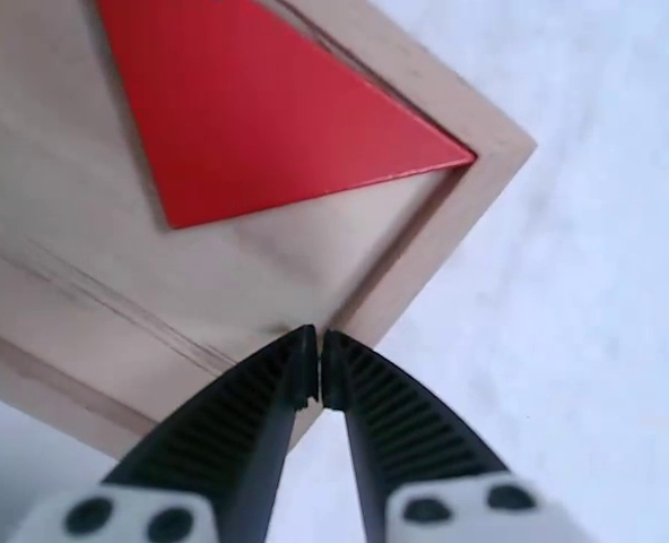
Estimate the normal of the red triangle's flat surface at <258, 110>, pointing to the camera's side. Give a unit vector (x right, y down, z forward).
[0.03, 0.36, -0.93]
